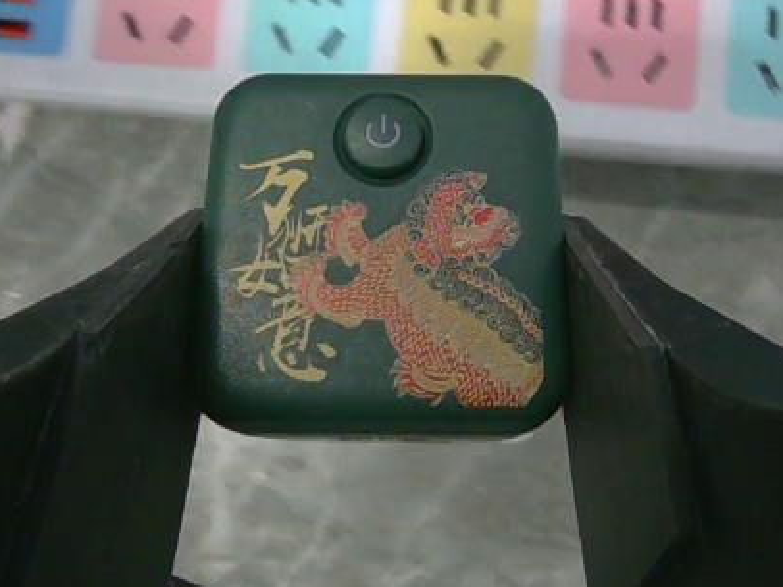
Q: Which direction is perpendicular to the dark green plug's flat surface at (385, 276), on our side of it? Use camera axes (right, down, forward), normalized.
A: (-0.05, -0.06, -1.00)
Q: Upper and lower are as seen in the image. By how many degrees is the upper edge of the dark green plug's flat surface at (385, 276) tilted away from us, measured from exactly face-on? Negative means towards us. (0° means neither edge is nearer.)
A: 5
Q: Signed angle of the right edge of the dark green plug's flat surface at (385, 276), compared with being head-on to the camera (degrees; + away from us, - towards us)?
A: -3
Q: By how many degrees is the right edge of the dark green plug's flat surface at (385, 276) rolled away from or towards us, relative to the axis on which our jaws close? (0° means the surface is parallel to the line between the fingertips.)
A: 0 degrees
